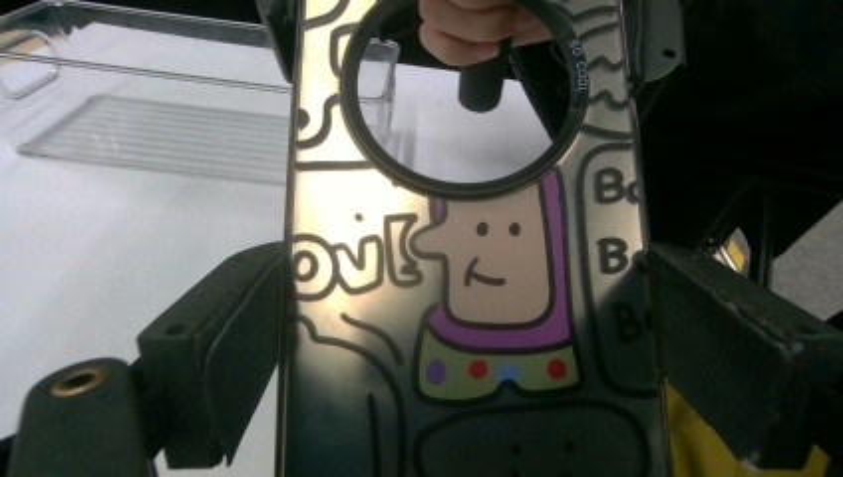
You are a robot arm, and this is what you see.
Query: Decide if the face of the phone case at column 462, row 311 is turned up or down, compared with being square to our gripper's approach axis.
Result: Up.
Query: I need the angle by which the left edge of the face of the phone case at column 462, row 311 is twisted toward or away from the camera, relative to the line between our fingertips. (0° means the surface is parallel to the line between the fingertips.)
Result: 0 deg.
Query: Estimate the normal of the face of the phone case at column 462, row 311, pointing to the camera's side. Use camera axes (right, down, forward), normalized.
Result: x=-0.01, y=-0.19, z=-0.98
